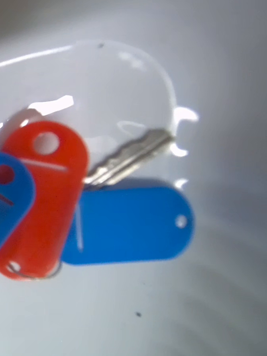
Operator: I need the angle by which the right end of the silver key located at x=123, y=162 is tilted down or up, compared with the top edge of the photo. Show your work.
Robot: Ends: right x=169, y=132; left x=84, y=188
Result: up by 34 deg
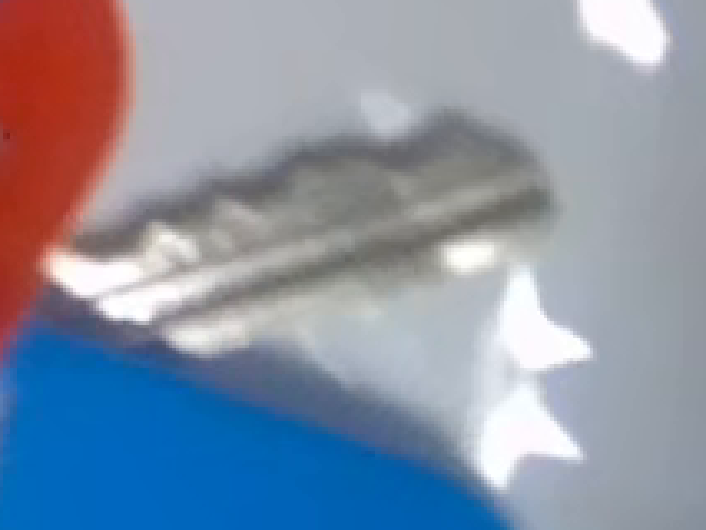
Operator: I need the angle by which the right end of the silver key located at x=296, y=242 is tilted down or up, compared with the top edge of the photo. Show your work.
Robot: Ends: right x=543, y=169; left x=67, y=310
Result: up by 17 deg
